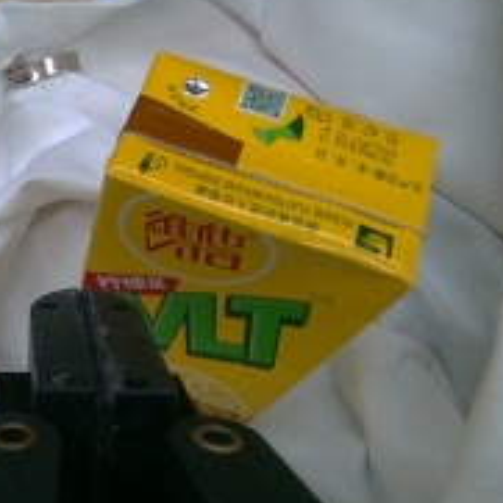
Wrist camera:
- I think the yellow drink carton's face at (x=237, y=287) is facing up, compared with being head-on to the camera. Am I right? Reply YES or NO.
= NO
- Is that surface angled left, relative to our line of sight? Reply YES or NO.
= YES
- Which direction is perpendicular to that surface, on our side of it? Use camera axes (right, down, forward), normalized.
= (-0.17, 0.73, -0.66)
